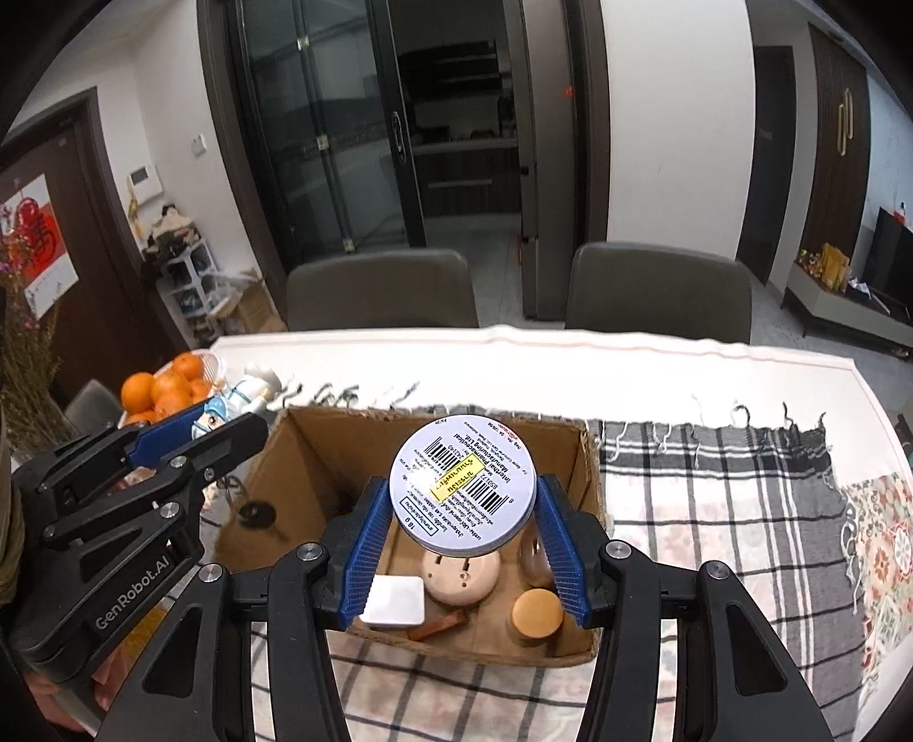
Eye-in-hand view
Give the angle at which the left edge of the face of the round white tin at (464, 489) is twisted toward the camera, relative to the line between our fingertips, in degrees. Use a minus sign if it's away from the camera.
-7

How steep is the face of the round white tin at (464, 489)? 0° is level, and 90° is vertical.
10°

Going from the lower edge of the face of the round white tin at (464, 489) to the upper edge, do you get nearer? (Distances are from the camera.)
No

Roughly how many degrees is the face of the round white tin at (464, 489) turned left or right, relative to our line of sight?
7° left

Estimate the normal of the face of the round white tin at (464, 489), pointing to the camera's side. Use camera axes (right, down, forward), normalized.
[-0.13, -0.61, -0.78]

